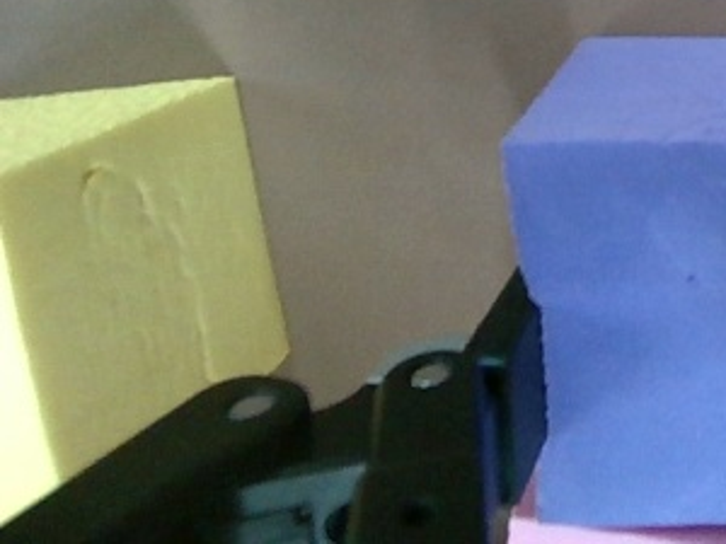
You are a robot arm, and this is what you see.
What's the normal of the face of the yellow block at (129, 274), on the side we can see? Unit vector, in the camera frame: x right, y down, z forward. (0.88, -0.05, -0.47)
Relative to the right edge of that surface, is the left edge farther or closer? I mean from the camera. Closer
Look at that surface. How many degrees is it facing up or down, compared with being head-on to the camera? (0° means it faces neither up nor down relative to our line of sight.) 3° up
